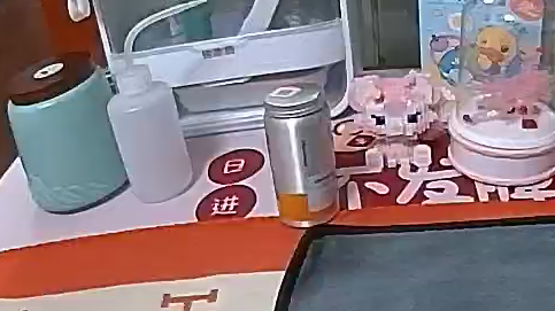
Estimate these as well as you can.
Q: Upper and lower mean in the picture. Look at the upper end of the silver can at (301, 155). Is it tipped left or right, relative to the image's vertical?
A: left
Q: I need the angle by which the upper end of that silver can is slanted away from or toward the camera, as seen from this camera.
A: 25° toward
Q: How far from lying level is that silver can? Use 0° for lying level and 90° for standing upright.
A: 84°
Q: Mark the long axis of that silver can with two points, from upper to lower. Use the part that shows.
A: (291, 85) and (312, 225)
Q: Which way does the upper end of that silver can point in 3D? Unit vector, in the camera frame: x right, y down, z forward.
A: (-0.16, -0.90, -0.41)
